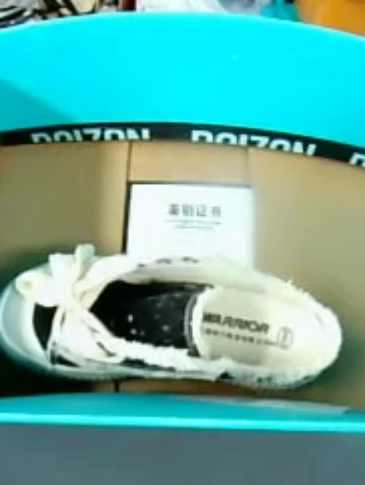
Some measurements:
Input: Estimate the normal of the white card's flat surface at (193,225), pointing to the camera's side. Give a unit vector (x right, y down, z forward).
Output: (0.00, -0.37, -0.93)
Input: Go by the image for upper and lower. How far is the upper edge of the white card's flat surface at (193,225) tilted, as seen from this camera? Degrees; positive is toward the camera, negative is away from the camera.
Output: -24
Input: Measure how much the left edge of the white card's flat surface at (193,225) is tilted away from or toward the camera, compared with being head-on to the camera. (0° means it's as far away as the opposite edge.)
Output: Toward by 1 degree
